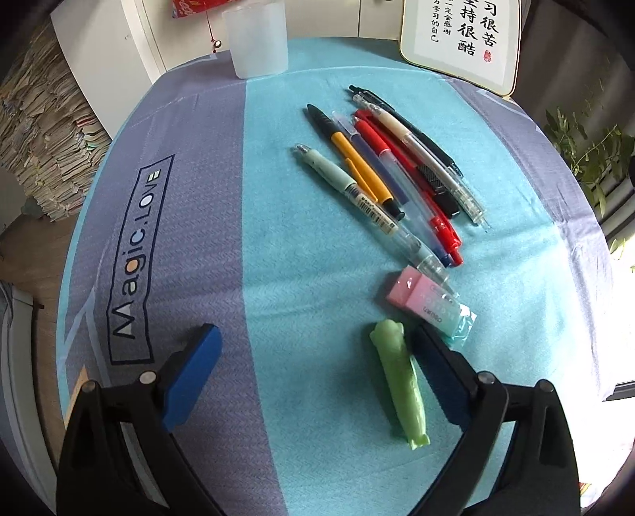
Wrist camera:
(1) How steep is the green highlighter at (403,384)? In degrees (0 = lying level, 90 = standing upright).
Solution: 2 deg.
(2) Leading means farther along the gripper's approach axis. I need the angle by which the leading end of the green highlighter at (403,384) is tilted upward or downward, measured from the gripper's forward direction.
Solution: Upward by 54 deg.
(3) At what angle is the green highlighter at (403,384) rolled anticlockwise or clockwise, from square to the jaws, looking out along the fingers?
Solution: Anticlockwise by 19 deg.
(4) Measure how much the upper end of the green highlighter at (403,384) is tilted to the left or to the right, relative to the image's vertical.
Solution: To the left by 16 deg.
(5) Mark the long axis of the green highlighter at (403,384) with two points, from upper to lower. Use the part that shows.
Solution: (383,320) and (419,447)
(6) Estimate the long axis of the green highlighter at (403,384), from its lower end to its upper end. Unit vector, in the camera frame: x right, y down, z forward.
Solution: [-0.26, -0.90, 0.35]
